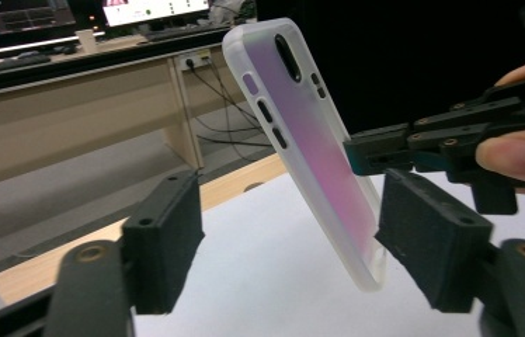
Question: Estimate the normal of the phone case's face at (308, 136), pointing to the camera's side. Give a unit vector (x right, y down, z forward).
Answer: (0.79, -0.35, -0.49)

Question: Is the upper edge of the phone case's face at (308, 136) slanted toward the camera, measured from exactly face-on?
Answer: nope

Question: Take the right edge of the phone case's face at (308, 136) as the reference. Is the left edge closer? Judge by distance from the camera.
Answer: yep

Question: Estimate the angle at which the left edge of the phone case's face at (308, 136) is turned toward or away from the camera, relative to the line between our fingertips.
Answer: 53 degrees toward

